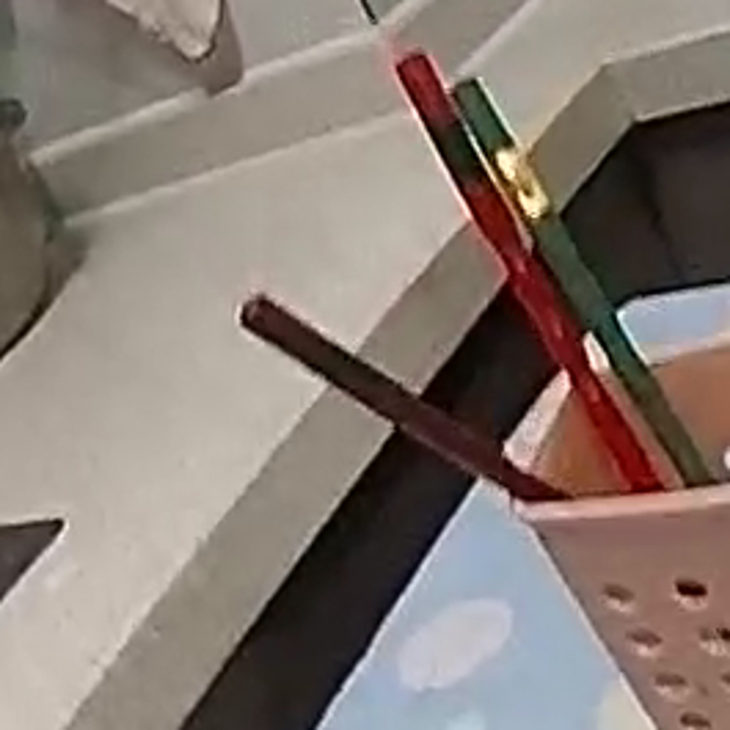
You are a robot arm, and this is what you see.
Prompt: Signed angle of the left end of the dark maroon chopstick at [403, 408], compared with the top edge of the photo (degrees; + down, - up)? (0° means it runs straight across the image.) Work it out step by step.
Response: Ends: left [244, 303]; right [564, 511]
Result: -33

